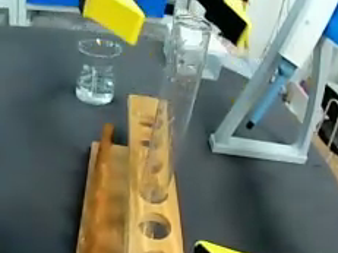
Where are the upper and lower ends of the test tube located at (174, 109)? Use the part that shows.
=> (197, 16) and (145, 200)
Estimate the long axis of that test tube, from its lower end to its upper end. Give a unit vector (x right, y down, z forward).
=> [0.24, -0.81, -0.53]
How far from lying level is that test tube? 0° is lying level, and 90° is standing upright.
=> 89°
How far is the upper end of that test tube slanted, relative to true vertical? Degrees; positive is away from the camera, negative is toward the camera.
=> 1
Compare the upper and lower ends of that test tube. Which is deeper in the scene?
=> lower
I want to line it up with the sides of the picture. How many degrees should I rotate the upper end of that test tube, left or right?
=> turn it 15° left
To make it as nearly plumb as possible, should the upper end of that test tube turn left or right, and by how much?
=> 0°
